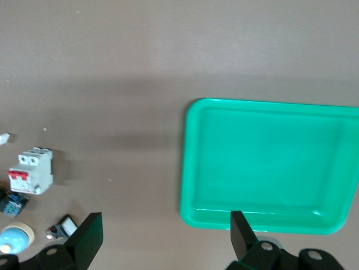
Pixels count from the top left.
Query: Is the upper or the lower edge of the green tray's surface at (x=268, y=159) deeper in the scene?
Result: lower
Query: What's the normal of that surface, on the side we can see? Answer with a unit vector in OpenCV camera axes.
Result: [-0.03, 0.29, -0.96]
